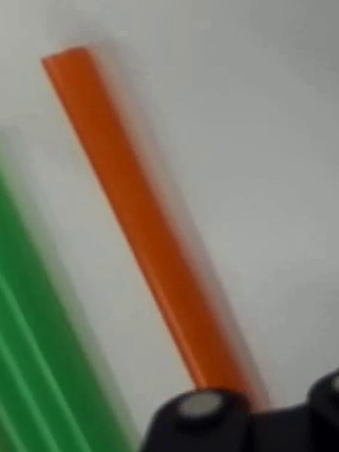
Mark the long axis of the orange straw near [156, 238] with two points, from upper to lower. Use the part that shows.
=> [65, 49] and [241, 417]
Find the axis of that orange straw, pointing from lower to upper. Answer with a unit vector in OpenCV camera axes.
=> [-0.39, -0.89, -0.22]
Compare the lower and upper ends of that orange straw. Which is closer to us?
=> Upper
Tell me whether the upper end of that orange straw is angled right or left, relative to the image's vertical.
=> Left
